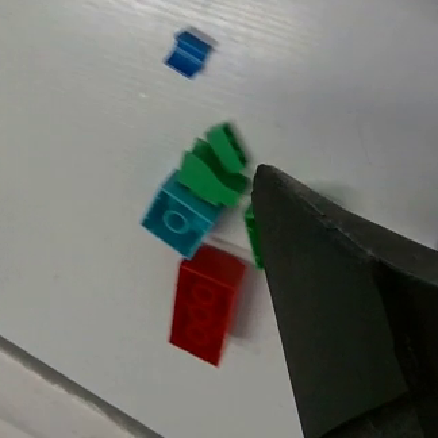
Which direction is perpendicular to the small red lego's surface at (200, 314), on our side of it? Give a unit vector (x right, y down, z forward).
[-0.36, 0.54, -0.76]
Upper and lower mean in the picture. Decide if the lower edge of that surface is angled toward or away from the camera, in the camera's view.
away from the camera
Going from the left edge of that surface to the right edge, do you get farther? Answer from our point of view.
no
